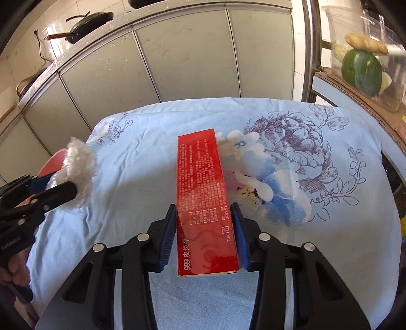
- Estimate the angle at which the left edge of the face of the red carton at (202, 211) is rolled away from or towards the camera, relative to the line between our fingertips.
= 11° away from the camera
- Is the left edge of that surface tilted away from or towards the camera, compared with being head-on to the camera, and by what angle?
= 12° away from the camera
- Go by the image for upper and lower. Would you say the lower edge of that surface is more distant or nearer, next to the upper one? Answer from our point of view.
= nearer
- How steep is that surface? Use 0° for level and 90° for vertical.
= 1°
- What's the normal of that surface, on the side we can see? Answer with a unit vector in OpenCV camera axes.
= (-0.19, -0.61, -0.77)
